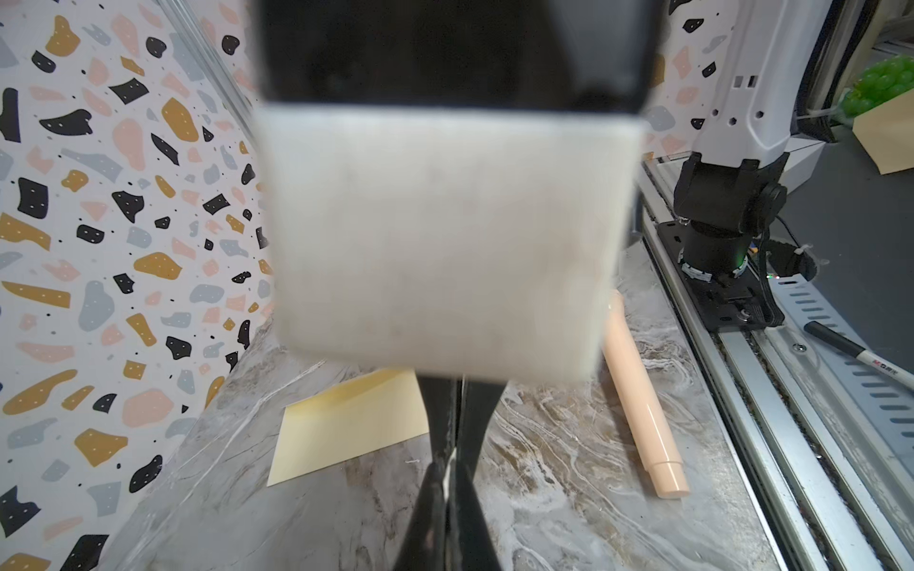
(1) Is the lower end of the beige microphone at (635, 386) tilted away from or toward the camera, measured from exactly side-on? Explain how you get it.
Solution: Ends: lower (673, 498); upper (602, 294)
Axis, upper to lower (right, down, forward): [-0.05, 0.69, -0.73]
Result: toward
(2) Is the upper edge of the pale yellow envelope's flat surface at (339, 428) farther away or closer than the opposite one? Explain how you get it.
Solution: Normal (right, down, forward): [-0.27, -0.73, -0.63]
Result: farther away
